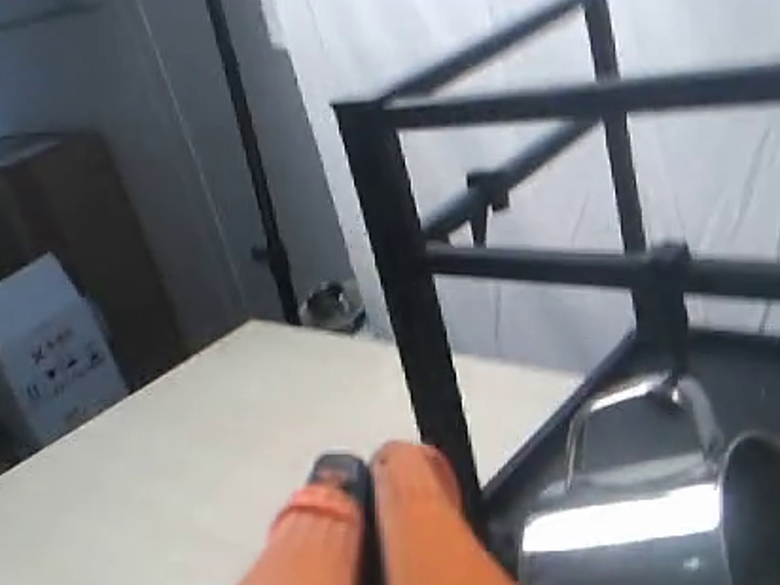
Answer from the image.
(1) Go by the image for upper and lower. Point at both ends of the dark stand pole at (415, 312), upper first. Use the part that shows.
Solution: (359, 99) and (473, 532)
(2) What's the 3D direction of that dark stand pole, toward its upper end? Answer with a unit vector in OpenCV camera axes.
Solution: [-0.24, -0.90, -0.36]
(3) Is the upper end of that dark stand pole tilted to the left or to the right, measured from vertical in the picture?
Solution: Left.
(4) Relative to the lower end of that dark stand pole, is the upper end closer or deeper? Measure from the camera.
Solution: Closer.
